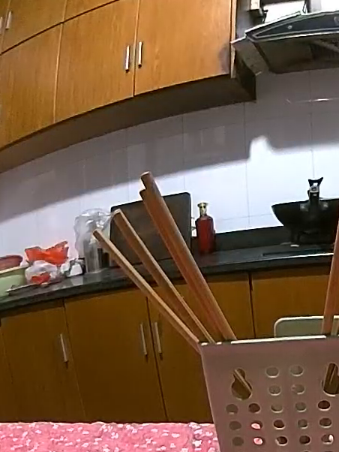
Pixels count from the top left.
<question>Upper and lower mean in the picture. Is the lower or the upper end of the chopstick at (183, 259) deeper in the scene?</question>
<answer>The lower end</answer>
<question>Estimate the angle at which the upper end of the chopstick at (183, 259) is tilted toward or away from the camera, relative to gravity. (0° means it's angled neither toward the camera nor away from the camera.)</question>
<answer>11° toward the camera</answer>
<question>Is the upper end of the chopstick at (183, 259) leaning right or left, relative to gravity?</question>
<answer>Left</answer>
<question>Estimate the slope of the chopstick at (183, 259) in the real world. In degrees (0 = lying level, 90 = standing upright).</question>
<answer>66°</answer>
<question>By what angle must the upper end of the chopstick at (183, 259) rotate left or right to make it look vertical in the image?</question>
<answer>Turn it 28° right</answer>
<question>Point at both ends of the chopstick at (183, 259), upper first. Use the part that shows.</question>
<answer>(141, 175) and (229, 342)</answer>
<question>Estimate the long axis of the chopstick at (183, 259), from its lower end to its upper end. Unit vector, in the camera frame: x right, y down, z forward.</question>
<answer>[-0.47, -0.87, -0.13]</answer>
